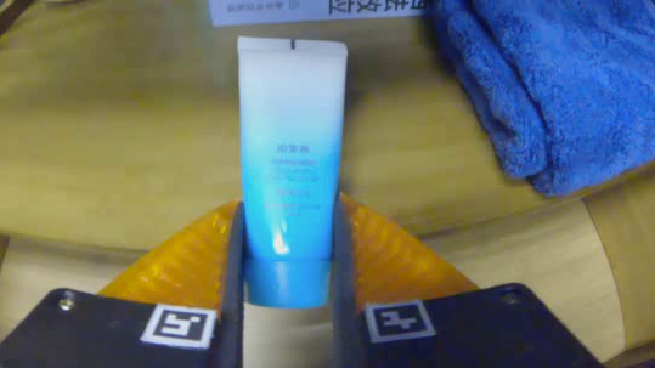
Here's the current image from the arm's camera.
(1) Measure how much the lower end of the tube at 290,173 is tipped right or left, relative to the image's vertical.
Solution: 1° left
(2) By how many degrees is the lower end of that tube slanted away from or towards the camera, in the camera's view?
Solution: 13° away from the camera
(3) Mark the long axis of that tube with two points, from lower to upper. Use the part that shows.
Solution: 287,307 and 293,37
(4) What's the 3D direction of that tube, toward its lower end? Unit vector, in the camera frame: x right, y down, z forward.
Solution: [-0.02, 0.97, 0.22]
